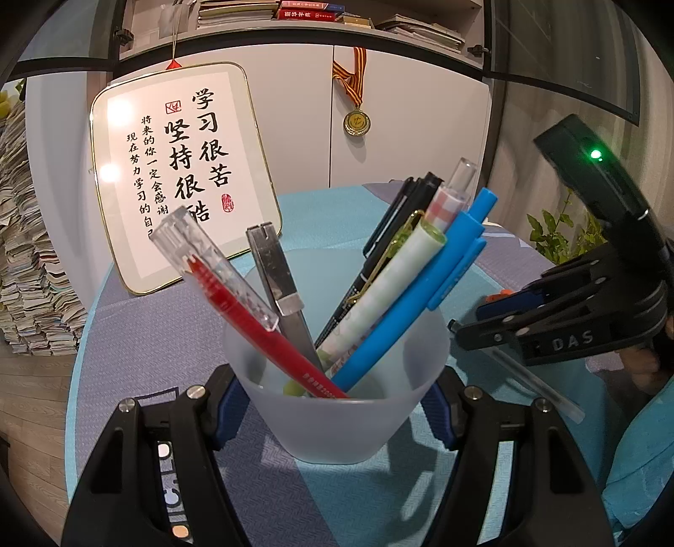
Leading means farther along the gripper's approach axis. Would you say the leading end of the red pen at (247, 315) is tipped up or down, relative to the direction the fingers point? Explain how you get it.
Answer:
Ends: lower (339, 404); upper (167, 215)
Axis, upper to lower (right, down, forward): x=0.43, y=0.73, z=0.53
Fingers: x=-0.01, y=-0.26, z=0.97
Result: down
